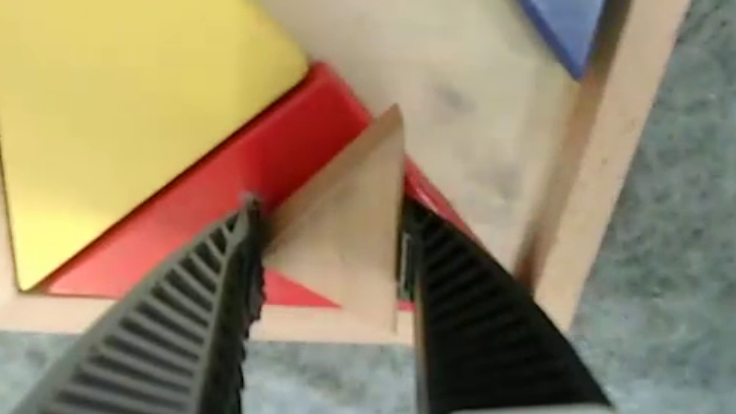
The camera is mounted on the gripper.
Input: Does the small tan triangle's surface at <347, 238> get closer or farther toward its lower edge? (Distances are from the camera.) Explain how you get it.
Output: Normal (right, down, forward): [-0.06, 0.60, -0.80]
Result: Farther
